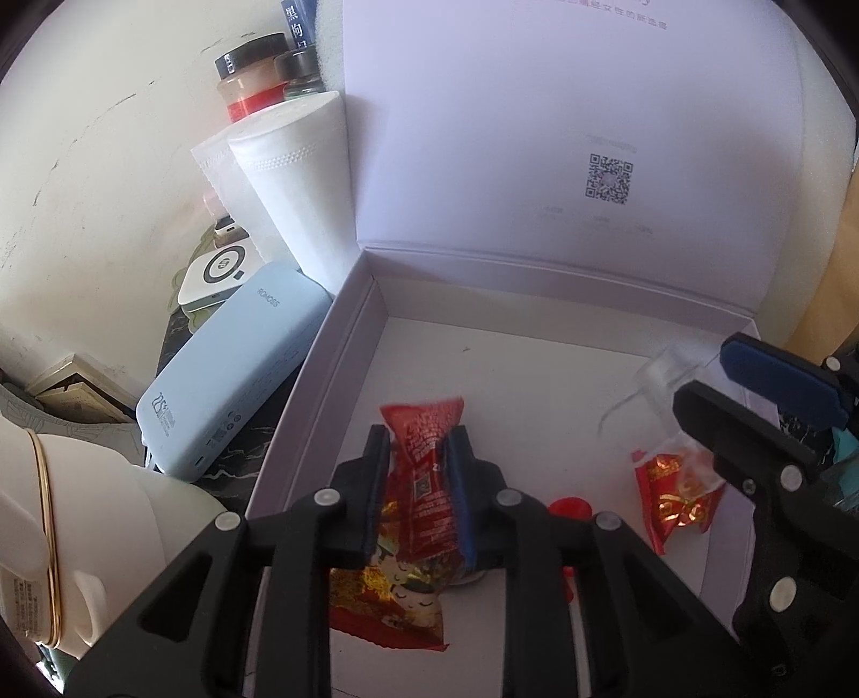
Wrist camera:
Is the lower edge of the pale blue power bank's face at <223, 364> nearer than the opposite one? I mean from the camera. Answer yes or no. Yes
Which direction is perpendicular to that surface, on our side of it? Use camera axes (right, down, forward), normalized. [-0.07, -0.50, -0.86]
